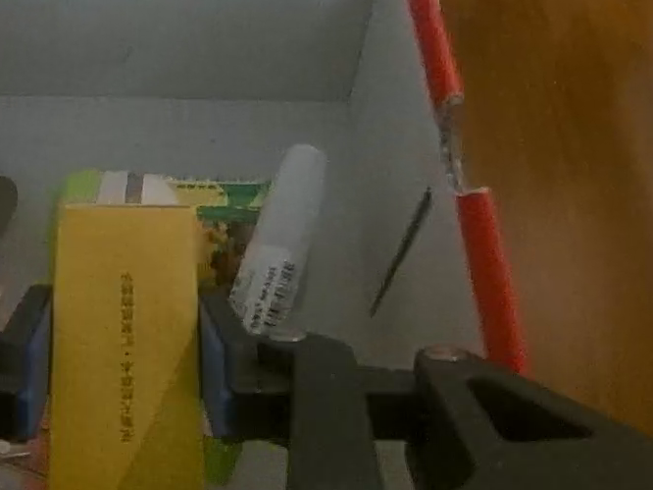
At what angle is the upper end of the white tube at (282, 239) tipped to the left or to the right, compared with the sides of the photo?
right by 18 degrees
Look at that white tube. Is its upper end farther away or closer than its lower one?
farther away
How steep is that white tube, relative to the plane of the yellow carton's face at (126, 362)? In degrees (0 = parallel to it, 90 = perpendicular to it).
15 degrees
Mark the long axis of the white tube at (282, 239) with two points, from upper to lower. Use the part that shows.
(311, 145) and (251, 332)
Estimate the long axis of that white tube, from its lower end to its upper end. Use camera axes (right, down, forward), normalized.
(0.28, -0.93, 0.25)
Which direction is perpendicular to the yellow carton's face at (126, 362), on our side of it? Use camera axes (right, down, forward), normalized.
(0.19, -0.46, -0.87)
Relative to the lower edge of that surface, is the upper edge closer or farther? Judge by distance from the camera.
farther
